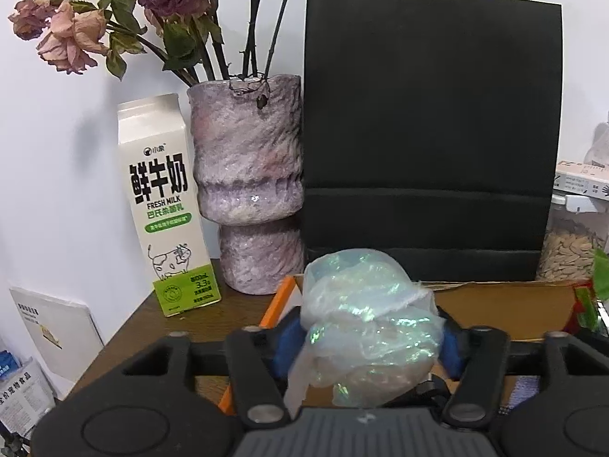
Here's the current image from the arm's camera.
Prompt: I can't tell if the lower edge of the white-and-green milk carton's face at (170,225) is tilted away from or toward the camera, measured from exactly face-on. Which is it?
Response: Away from the camera.

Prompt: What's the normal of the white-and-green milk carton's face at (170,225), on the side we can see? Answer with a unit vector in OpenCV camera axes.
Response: x=0.44, y=0.29, z=-0.85

